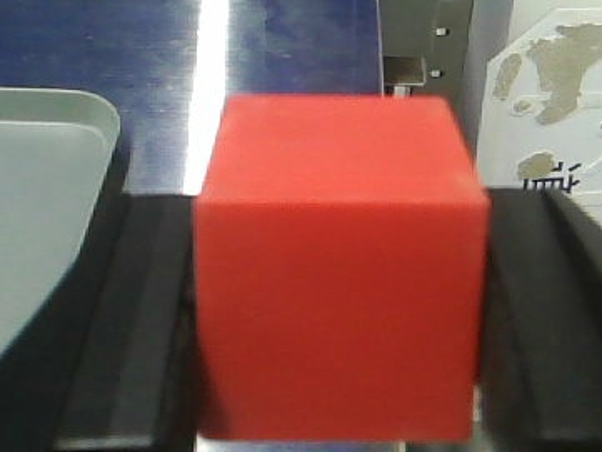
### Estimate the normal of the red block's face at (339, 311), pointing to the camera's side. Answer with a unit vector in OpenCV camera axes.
(0.04, 0.50, -0.86)

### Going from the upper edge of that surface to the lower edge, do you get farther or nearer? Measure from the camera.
farther

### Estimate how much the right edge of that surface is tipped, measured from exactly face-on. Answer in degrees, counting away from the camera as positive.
6

